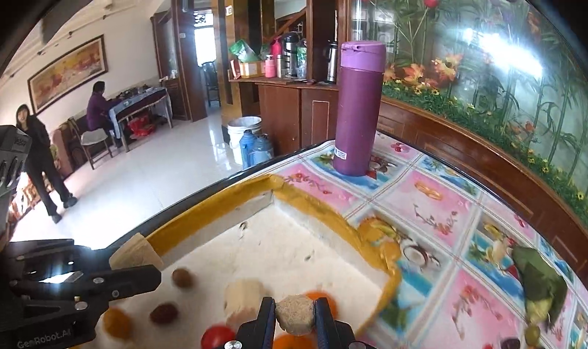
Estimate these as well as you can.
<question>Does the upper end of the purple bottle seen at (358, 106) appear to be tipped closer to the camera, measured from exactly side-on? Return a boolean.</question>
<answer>true</answer>
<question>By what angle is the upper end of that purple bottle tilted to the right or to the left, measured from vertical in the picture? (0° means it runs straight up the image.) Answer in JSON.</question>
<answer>{"direction": "right", "degrees": 8}</answer>
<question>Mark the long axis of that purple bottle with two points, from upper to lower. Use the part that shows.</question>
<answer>(366, 39) and (347, 175)</answer>
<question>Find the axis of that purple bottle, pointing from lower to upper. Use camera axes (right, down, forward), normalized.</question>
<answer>x=0.02, y=-0.86, z=-0.51</answer>
